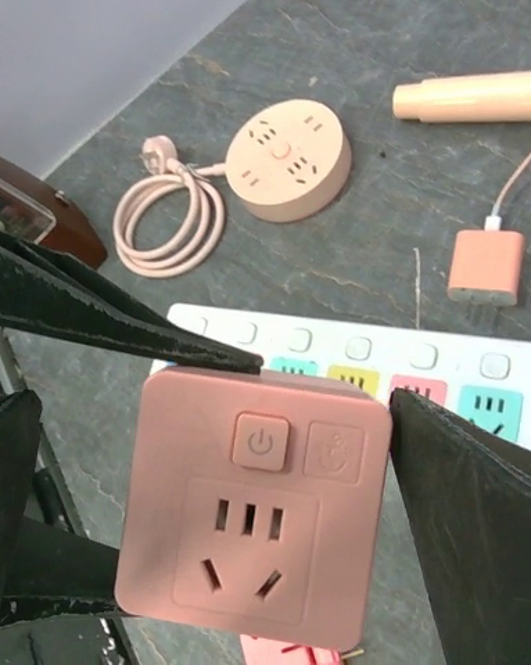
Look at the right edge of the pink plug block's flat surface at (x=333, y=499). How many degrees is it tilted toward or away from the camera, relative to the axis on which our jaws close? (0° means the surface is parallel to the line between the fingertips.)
toward by 3°
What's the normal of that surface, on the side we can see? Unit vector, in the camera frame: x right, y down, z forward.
[0.02, 0.01, -1.00]
